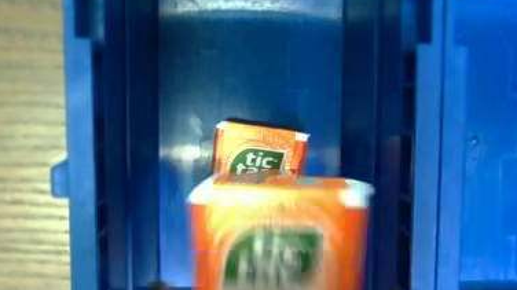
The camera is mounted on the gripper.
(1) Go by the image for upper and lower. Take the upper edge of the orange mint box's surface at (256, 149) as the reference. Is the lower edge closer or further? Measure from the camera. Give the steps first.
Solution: Normal (right, down, forward): x=0.00, y=-0.18, z=-0.98
Result: closer
